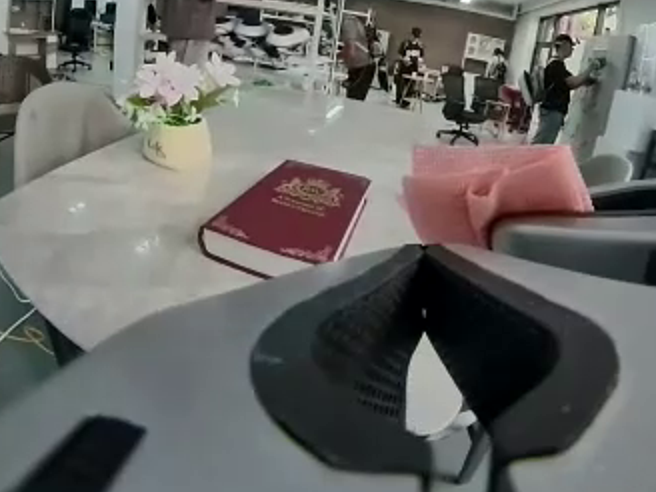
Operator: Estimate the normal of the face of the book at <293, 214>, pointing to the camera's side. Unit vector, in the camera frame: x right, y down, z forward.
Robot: [0.07, -0.76, -0.64]
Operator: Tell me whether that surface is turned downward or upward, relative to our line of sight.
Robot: up
